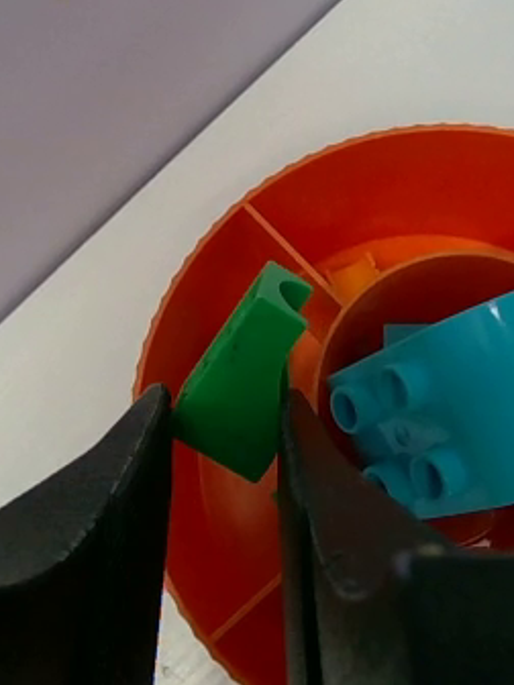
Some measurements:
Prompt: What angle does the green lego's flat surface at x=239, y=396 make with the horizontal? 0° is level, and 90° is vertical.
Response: 46 degrees

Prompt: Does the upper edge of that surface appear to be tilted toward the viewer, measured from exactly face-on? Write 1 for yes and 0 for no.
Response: 1

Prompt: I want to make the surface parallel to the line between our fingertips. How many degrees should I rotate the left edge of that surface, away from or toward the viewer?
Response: turn it 1 degree away from the viewer

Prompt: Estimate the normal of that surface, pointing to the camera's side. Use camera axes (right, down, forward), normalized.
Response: x=0.01, y=0.49, z=-0.87

